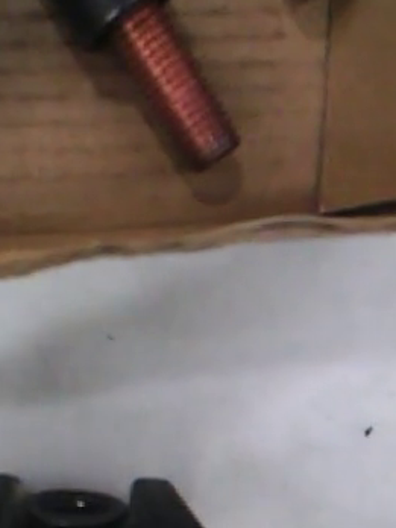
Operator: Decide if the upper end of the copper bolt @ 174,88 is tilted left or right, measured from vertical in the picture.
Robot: left
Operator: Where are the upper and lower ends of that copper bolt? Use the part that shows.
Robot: 128,13 and 219,160
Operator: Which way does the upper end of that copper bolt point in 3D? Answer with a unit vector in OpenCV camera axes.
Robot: x=-0.53, y=-0.80, z=-0.29
